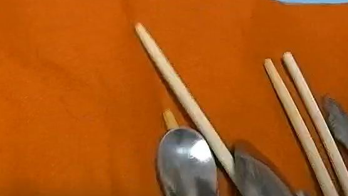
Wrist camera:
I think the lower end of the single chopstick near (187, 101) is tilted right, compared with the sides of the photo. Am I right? yes
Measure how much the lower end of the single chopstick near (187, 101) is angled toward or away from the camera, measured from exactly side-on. toward by 20 degrees
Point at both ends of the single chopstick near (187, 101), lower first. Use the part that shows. (238, 178) and (135, 24)
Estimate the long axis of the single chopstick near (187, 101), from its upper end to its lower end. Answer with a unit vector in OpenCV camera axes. [0.52, 0.78, -0.35]
